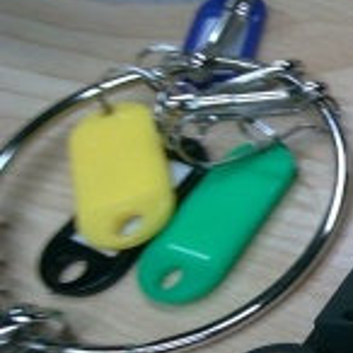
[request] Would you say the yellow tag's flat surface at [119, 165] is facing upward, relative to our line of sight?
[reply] yes
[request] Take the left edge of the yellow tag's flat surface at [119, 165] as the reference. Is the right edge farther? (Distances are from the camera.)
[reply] no
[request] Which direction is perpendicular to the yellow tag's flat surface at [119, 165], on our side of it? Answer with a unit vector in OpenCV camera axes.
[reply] (-0.48, -0.59, -0.65)
